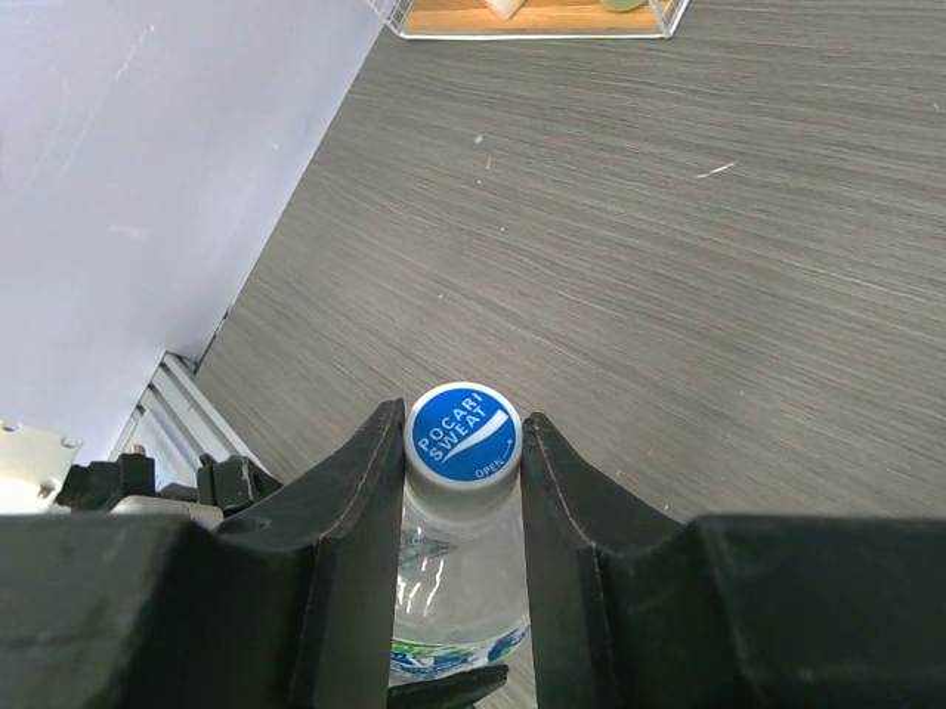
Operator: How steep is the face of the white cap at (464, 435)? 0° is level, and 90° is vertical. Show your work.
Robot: Normal (right, down, forward): [0.09, -0.56, -0.82]
Up: [-0.55, -0.26, -0.79]
Result: 41 degrees
